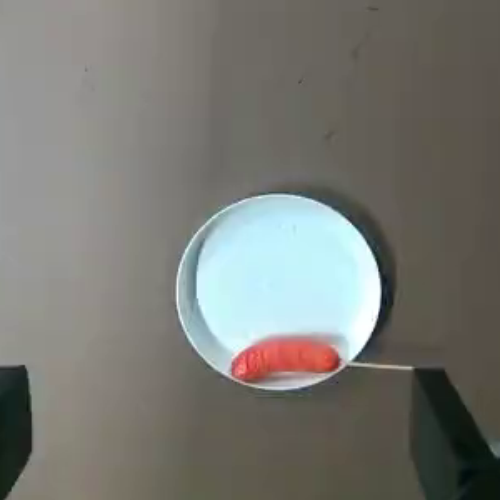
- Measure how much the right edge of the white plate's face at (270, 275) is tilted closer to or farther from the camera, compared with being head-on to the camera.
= closer by 2 degrees
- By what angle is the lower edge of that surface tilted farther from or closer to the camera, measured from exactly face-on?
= farther by 19 degrees
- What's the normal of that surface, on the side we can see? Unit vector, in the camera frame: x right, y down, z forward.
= x=-0.07, y=0.29, z=-0.95
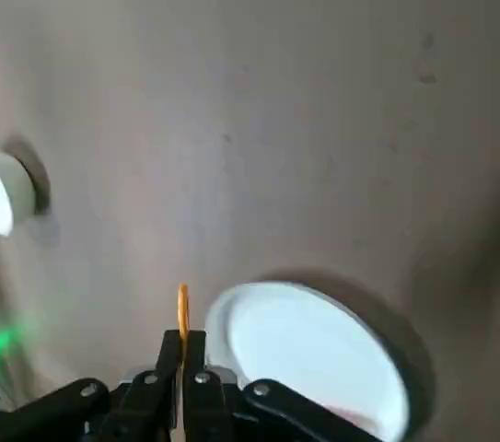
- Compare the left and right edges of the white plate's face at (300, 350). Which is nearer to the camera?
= right
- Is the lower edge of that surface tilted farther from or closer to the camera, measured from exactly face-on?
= farther
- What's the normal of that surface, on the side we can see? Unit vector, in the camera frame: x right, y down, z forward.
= x=-0.49, y=0.36, z=-0.79
